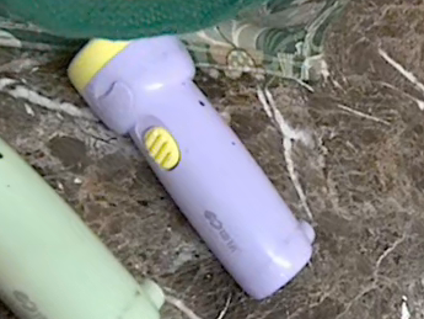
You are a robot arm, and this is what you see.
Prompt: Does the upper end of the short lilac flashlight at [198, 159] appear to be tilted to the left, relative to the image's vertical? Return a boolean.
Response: true

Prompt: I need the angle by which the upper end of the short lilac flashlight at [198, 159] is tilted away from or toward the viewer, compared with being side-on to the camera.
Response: 0°

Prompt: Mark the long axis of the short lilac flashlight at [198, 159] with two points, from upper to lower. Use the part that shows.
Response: [101, 30] and [290, 280]

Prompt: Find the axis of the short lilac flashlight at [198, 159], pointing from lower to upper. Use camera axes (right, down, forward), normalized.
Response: x=-0.62, y=-0.78, z=-0.01

